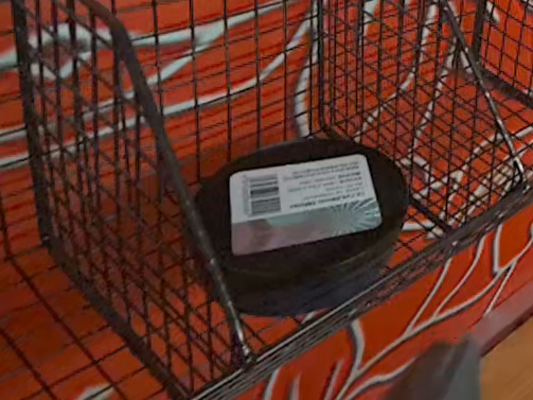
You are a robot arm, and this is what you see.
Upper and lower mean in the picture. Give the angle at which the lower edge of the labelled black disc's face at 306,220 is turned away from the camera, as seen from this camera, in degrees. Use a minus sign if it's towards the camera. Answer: -47
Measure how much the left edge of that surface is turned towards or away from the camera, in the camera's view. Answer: 5 deg away
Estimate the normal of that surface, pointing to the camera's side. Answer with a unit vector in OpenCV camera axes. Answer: (-0.07, -0.75, -0.66)
